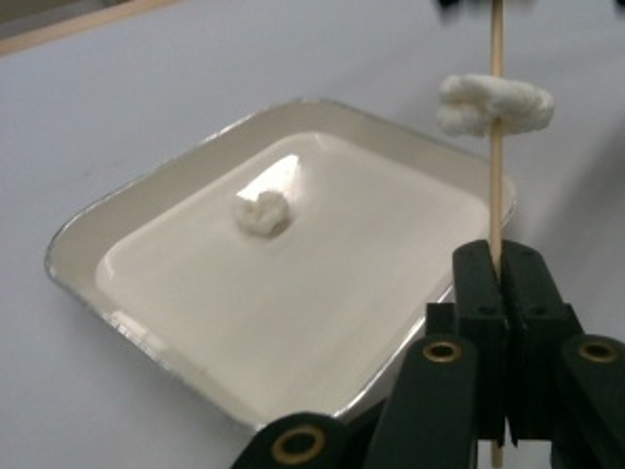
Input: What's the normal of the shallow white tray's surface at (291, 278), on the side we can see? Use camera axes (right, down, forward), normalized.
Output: x=-0.19, y=-0.69, z=-0.70
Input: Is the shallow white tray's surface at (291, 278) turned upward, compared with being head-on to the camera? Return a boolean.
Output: true
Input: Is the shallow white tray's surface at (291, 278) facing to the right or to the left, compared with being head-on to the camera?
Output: left
